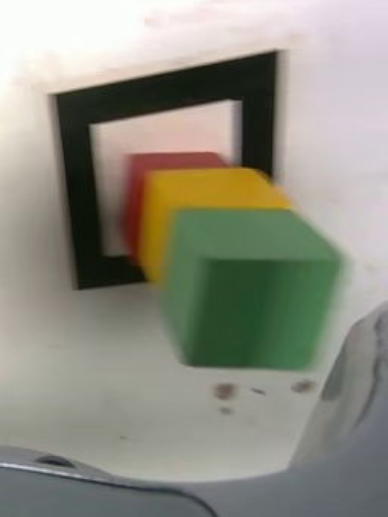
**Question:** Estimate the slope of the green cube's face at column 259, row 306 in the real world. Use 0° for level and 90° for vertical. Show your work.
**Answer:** Normal (right, down, forward): [0.21, 0.44, -0.87]
Up: [0.25, 0.45, -0.86]
Result: 2 deg.

